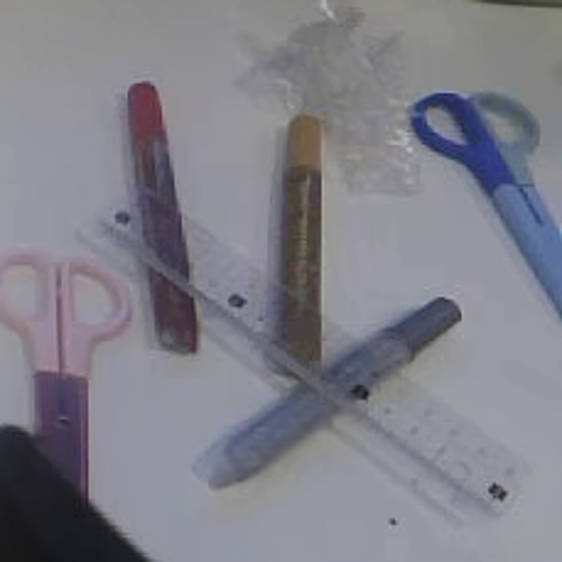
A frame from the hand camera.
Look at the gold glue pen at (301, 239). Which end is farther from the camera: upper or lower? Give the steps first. Ends: lower (300, 363); upper (302, 116)
Axis, upper to lower (right, down, forward): [-0.03, 0.76, -0.64]
Result: The upper end
